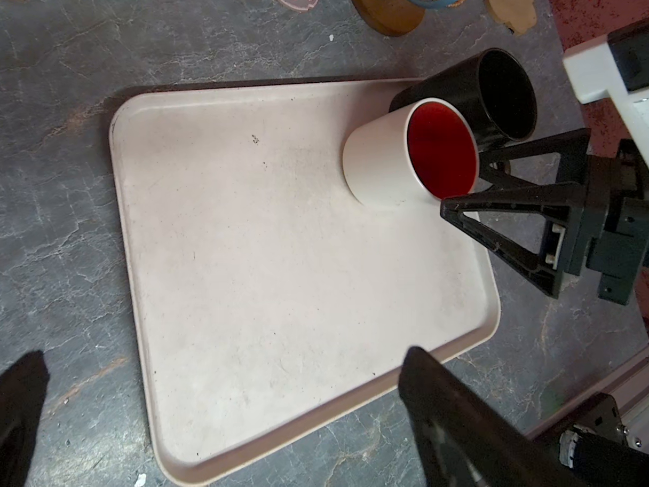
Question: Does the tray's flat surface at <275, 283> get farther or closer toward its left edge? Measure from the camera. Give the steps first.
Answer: Normal (right, down, forward): [0.60, -0.02, -0.80]
Result: Closer

